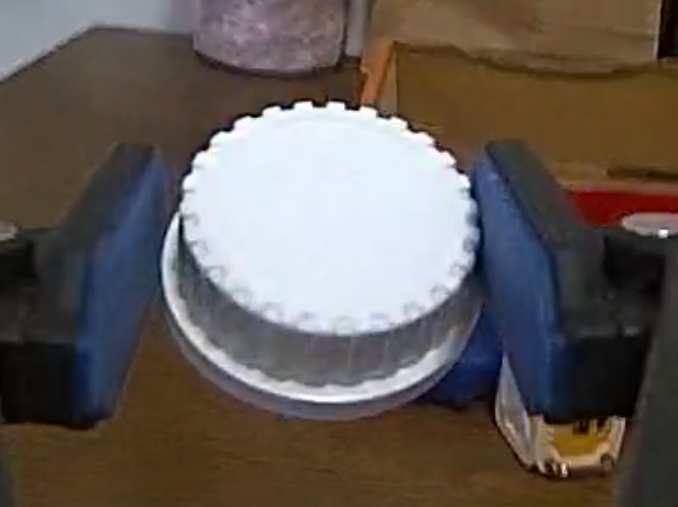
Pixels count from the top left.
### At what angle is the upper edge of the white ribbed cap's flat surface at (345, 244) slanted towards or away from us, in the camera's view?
38 degrees away

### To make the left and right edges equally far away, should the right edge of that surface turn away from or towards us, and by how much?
Turn it 2 degrees towards us

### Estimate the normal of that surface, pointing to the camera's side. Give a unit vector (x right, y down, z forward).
(0.02, -0.61, -0.79)

